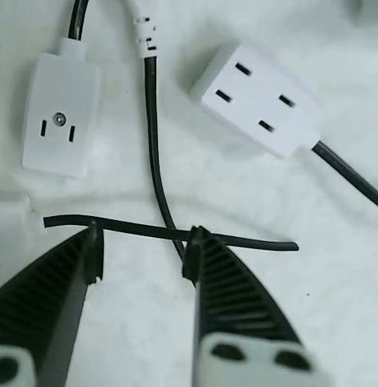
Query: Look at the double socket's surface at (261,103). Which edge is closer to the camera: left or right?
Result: Left.
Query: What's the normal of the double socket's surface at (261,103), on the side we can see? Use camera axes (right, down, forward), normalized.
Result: x=0.15, y=0.33, z=-0.93
